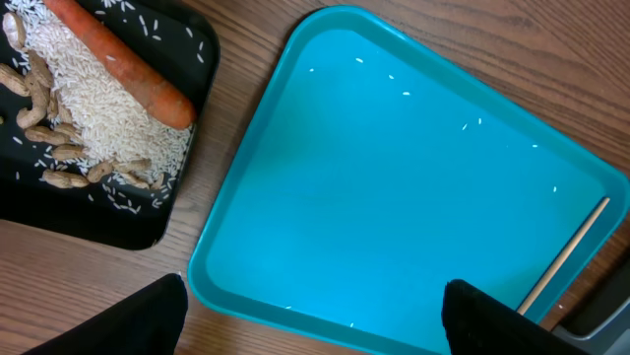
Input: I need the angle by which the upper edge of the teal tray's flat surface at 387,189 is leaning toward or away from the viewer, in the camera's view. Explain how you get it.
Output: Normal (right, down, forward): [0.15, 0.34, -0.93]
Result: Toward by 23 deg.
